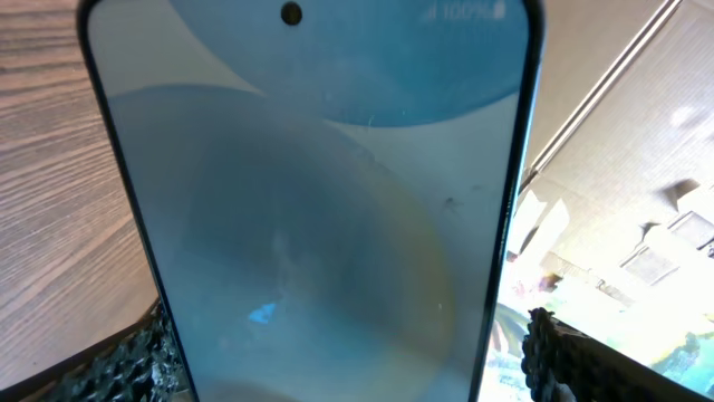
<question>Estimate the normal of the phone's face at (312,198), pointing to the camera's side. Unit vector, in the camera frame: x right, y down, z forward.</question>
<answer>x=-0.05, y=0.44, z=-0.90</answer>
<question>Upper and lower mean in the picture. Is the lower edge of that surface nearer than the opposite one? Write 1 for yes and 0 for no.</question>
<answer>0</answer>
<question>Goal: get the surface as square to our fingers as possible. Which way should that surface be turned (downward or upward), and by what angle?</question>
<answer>0°</answer>
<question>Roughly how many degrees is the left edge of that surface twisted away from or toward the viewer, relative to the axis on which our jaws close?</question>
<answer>away by 3°</answer>
